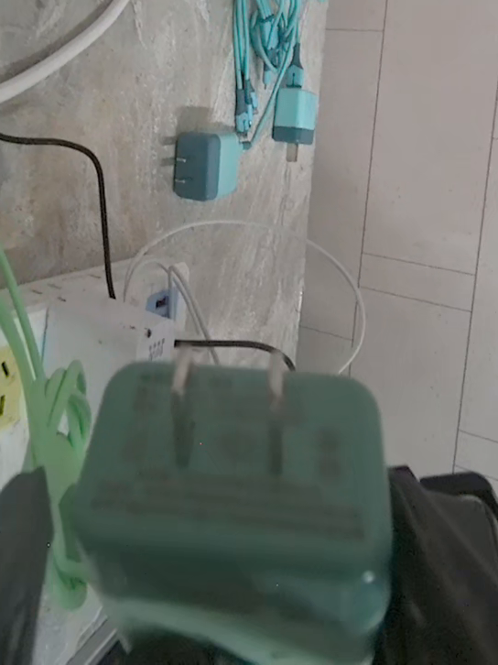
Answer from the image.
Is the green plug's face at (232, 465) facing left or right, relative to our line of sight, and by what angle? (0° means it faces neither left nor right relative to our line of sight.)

left by 1 degree

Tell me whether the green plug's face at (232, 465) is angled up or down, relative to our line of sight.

up

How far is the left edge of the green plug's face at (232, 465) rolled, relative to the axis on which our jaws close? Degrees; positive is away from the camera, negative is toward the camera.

3

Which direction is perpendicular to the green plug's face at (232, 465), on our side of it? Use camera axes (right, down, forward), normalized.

[0.00, -0.55, -0.84]

